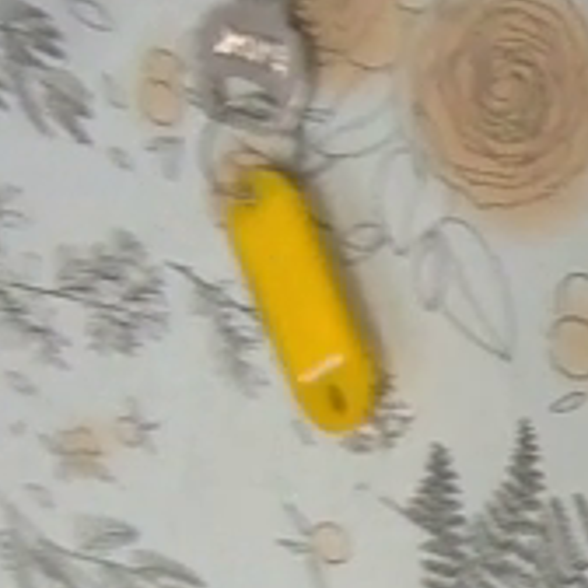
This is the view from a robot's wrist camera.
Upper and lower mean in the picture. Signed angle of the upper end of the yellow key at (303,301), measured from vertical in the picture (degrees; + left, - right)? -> 23
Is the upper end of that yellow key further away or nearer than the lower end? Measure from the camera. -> Further away
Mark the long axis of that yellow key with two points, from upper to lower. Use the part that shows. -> (248,170) and (355,427)
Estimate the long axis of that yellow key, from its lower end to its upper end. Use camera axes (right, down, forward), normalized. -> x=-0.35, y=-0.92, z=0.19
